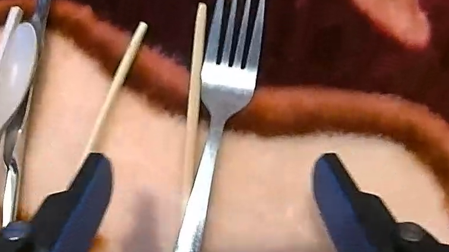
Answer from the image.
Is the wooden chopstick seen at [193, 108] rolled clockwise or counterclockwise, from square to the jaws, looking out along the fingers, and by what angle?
Clockwise by 4 degrees
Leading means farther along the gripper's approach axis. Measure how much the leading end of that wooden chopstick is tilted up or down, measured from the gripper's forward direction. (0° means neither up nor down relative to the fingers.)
Up by 49 degrees
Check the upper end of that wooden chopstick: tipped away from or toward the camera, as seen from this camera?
Away from the camera
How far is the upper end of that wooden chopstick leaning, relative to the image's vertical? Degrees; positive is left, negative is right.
-5
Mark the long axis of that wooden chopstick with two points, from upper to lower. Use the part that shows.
[201, 3] and [185, 213]
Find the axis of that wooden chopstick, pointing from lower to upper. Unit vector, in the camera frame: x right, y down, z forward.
x=0.04, y=-0.96, z=0.28
